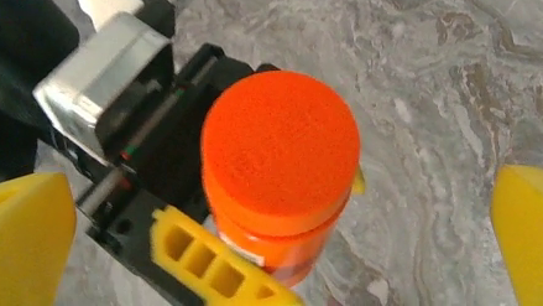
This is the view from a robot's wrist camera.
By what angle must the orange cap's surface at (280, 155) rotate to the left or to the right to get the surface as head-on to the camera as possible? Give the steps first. Normal (right, down, forward): x=0.04, y=-0.35, z=-0.94
Result: Turn it to the left by 3°
